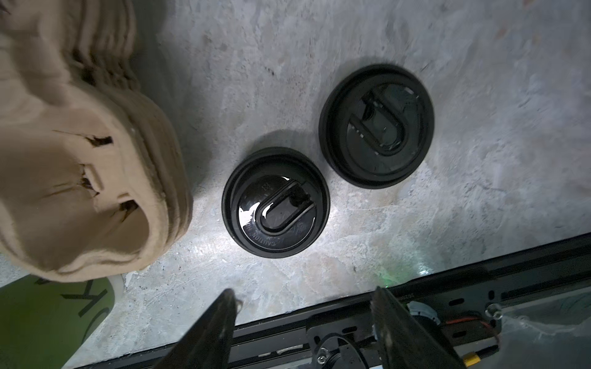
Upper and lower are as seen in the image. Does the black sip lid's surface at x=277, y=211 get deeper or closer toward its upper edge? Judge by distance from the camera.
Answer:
Closer
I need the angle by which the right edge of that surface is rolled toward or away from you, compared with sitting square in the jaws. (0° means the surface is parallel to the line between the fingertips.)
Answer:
Away from me by 7°
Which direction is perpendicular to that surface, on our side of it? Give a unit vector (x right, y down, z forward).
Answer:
x=0.09, y=0.30, z=-0.95
